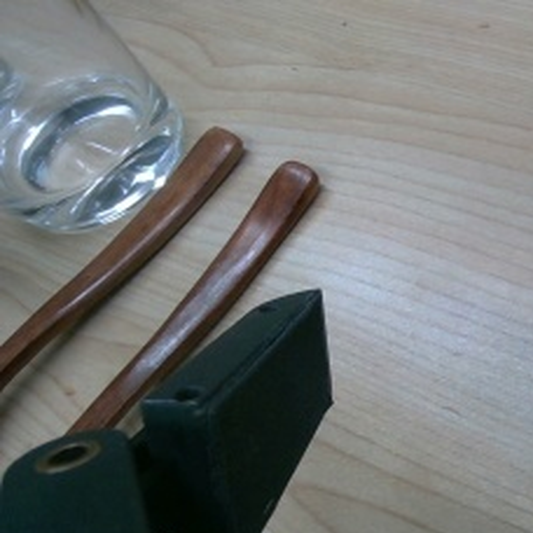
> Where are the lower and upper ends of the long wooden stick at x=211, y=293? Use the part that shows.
x=90, y=439 and x=312, y=172
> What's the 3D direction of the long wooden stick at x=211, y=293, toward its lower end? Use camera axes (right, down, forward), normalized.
x=-0.59, y=0.80, z=-0.15
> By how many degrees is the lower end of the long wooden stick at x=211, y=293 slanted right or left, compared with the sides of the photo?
40 degrees left
